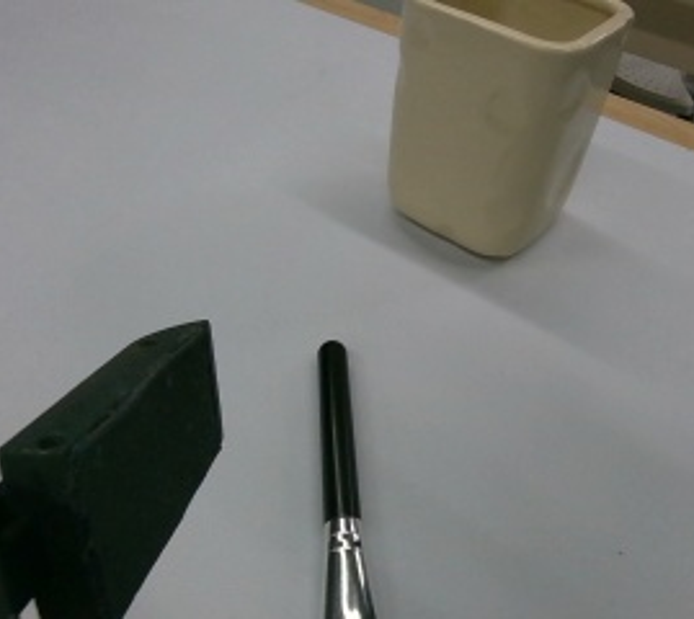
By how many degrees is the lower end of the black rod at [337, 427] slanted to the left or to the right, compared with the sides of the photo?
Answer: 3 degrees right
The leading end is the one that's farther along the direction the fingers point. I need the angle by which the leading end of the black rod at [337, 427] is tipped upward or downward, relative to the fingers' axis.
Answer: 28 degrees up
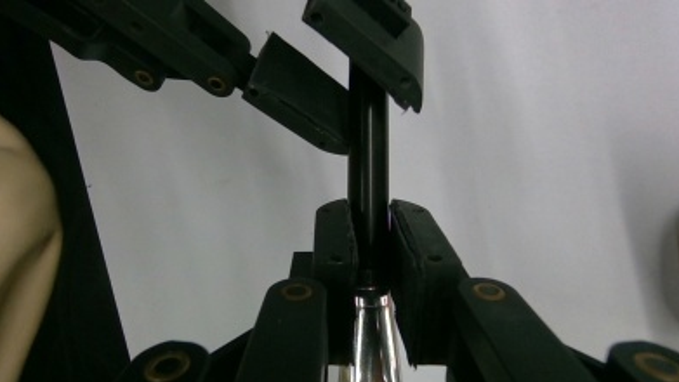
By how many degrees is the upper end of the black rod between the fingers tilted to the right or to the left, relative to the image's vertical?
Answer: 2 degrees left
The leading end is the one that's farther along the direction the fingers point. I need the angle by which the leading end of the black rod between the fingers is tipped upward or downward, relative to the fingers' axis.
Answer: 68 degrees up
